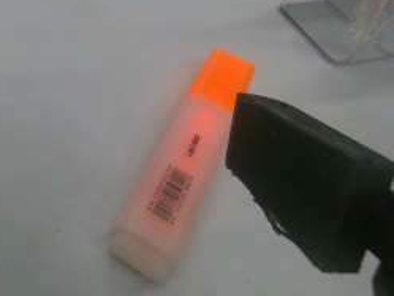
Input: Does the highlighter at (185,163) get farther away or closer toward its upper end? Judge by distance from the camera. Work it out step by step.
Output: Ends: upper (234,55); lower (135,270)
Axis, lower to upper (right, down, forward): x=0.32, y=-0.72, z=0.61
Result: Farther away
